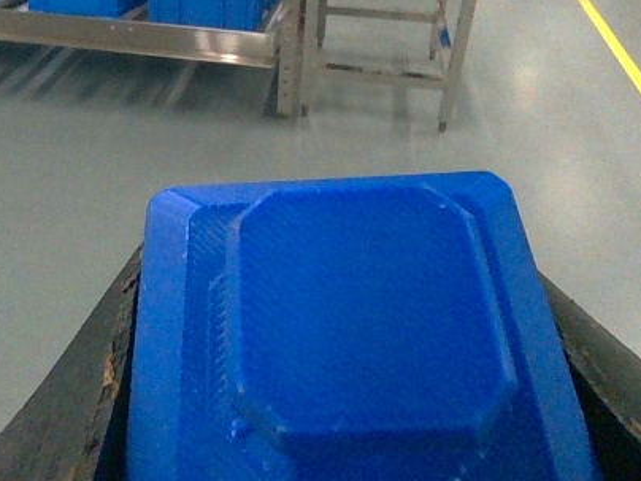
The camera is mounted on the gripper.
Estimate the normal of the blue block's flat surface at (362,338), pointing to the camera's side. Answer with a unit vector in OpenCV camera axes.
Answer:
x=0.12, y=-0.36, z=-0.93
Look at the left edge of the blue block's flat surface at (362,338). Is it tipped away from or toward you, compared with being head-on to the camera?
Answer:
toward me
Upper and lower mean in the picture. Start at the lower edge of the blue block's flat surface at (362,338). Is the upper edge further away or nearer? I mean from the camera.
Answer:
further away
